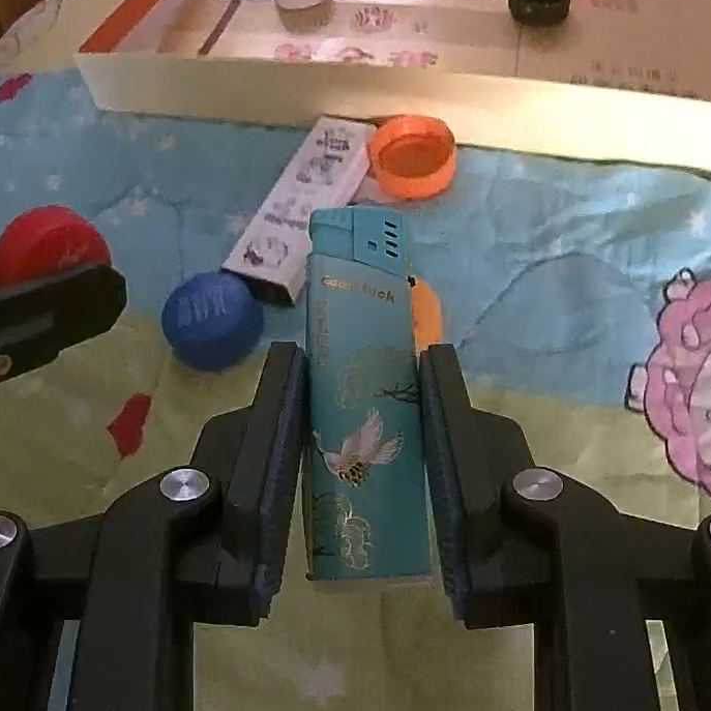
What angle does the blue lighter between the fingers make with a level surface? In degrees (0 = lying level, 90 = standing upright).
6°

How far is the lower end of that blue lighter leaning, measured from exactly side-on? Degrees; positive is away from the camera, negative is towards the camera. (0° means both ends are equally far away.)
-22

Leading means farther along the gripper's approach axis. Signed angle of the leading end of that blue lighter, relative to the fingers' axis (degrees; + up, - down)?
38

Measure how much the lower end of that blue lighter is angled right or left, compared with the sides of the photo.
right by 3°

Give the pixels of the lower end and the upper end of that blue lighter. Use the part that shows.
column 371, row 578 and column 354, row 207

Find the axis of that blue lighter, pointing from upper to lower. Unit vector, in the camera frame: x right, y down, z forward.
x=0.04, y=0.92, z=-0.39

